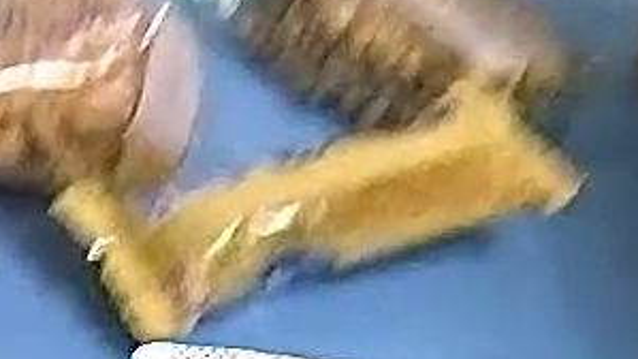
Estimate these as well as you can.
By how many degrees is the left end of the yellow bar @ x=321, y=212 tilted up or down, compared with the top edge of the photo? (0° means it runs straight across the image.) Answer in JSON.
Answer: {"direction": "down", "degrees": 19}
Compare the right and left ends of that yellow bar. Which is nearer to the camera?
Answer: Left.
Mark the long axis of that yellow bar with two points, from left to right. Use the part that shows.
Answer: x=76, y=300 and x=568, y=132
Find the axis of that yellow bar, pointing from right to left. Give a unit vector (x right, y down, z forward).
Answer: x=-0.79, y=0.26, z=-0.56
